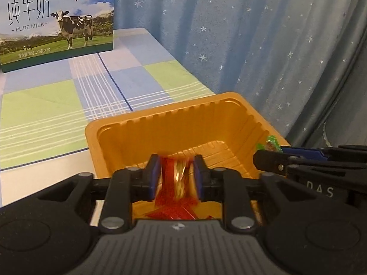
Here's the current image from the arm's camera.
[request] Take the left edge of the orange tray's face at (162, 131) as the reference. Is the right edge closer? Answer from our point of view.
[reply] No.
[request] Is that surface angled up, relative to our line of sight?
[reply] No.
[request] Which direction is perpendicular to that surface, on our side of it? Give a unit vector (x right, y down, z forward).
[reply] (0.49, 0.48, -0.72)
